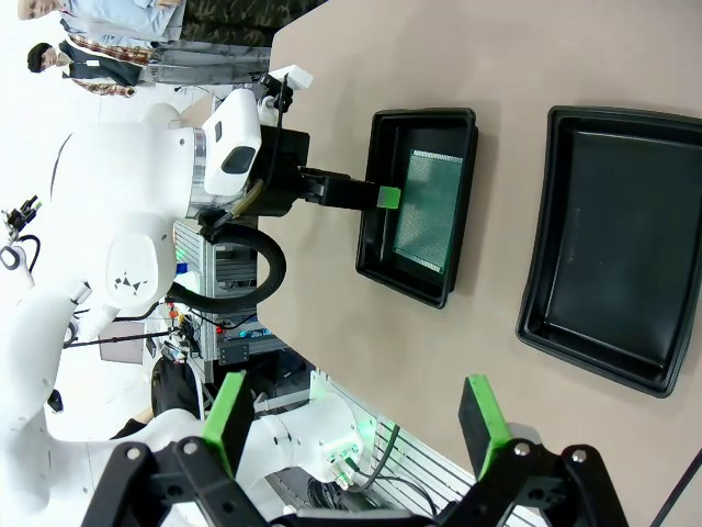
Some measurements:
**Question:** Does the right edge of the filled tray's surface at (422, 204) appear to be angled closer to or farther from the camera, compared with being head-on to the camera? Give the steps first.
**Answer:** Normal (right, down, forward): x=-0.80, y=0.06, z=-0.60
Result: closer

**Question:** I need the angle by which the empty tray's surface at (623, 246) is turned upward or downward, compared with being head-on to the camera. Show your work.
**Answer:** Normal (right, down, forward): x=-0.79, y=0.05, z=-0.61
Result: 0 degrees

